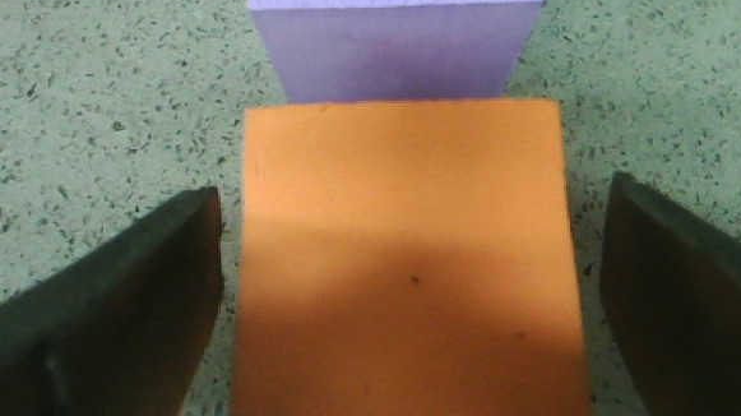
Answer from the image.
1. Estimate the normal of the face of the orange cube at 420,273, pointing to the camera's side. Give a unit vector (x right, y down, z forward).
(-0.07, -0.24, -0.97)
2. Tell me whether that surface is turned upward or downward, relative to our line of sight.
up
